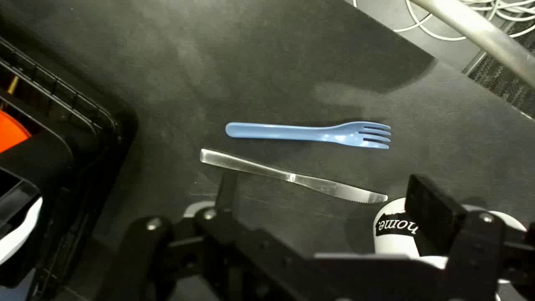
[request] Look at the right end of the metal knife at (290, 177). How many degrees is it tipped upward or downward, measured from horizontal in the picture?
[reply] Down by 15°
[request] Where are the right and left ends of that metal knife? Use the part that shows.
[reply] (386, 202) and (199, 154)
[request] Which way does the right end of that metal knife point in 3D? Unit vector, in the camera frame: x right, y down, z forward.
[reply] x=0.96, y=0.24, z=-0.16
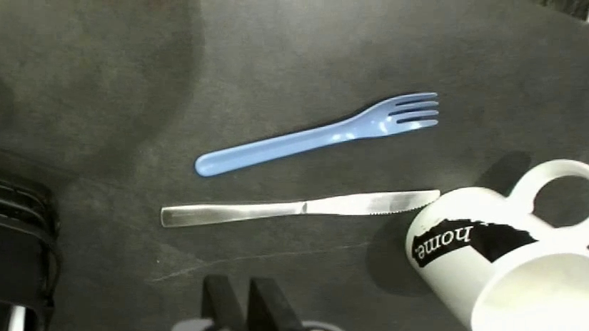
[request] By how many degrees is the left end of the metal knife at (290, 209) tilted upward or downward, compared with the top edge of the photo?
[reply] Down by 4°
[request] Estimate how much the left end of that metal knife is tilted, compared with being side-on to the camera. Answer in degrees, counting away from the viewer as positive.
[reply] -13
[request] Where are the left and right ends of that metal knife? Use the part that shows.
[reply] (161, 217) and (439, 199)
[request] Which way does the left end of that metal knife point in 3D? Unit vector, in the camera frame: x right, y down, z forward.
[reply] x=-0.97, y=0.05, z=-0.23
